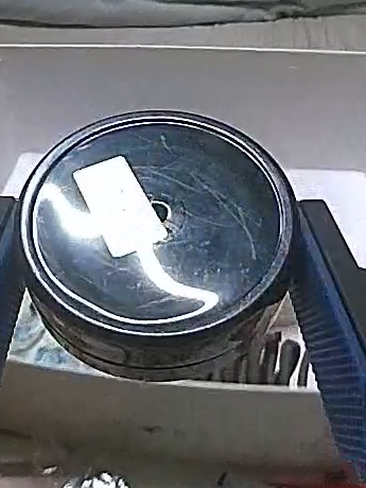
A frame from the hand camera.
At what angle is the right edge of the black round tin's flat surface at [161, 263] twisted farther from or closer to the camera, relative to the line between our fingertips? 1° closer.
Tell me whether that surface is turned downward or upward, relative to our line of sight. Up.
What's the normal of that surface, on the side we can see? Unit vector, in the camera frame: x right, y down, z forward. [0.01, -0.47, -0.88]
